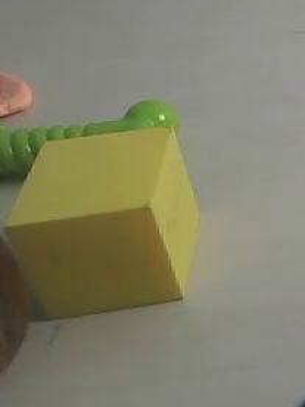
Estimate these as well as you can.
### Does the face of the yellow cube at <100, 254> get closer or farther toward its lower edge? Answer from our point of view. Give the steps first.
Normal (right, down, forward): [-0.13, 0.64, -0.76]
Result: farther

